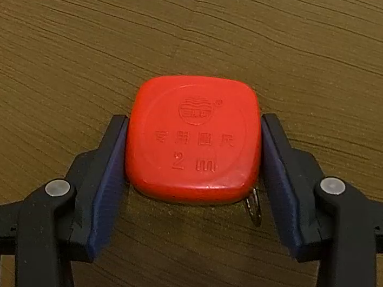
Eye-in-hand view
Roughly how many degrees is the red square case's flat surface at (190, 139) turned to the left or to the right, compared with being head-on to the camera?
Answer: Left by 3°
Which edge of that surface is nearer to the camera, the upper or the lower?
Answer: Lower
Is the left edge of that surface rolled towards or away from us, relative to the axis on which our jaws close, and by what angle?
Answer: Away by 2°
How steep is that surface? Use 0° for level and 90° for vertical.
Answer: 1°
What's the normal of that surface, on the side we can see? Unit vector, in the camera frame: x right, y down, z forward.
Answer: x=-0.04, y=-0.33, z=-0.94
